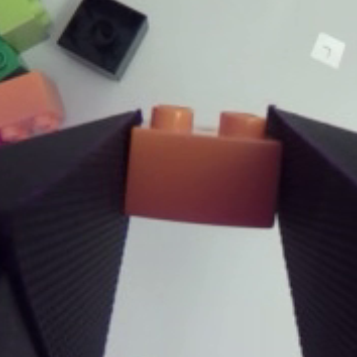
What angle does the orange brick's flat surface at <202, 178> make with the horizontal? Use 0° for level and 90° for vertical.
18°
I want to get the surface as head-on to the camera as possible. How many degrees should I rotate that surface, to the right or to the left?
turn it 5° to the right
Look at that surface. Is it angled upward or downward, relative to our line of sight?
downward
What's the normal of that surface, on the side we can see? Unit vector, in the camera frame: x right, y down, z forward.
x=-0.13, y=0.29, z=-0.95
